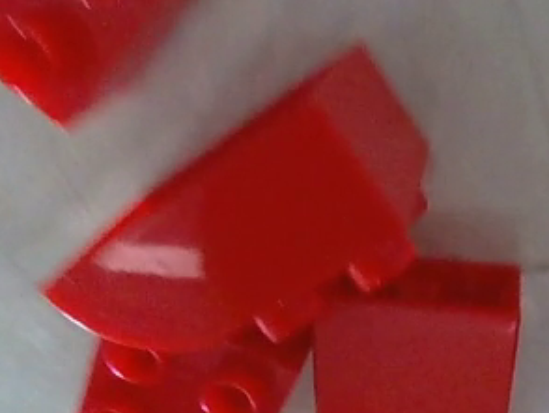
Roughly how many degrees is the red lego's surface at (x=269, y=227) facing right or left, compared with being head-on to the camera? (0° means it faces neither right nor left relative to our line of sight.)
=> 9° left.
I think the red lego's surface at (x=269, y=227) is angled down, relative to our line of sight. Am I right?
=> Yes.
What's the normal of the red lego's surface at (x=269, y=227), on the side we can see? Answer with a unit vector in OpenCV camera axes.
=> x=-0.14, y=0.38, z=-0.91
